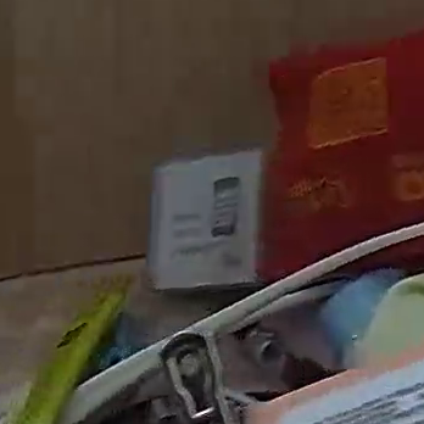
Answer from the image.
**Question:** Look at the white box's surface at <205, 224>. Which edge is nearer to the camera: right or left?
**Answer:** right

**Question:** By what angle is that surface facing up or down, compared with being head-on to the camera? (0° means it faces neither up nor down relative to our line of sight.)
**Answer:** up by 5 degrees

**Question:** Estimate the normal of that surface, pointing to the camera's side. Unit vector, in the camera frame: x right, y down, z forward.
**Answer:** [-0.51, -0.08, -0.86]

